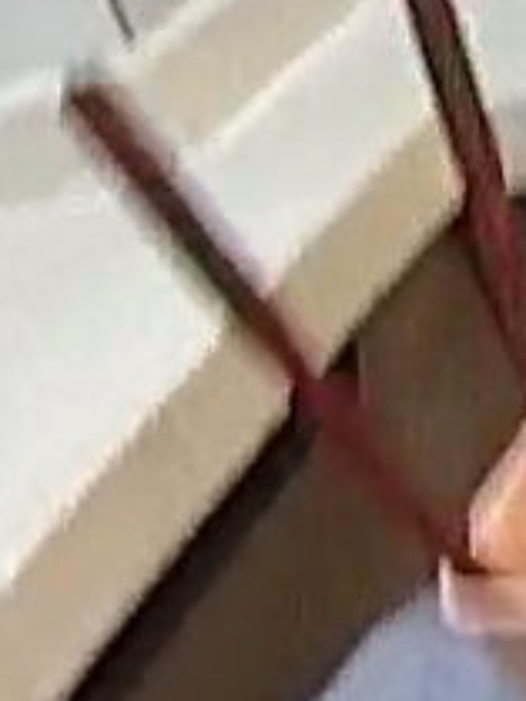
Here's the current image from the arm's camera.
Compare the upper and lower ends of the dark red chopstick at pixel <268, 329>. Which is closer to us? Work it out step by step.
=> Ends: upper <76, 72>; lower <469, 581>
Axis, lower to upper (right, down, forward): [-0.61, -0.76, -0.23]
Result: upper
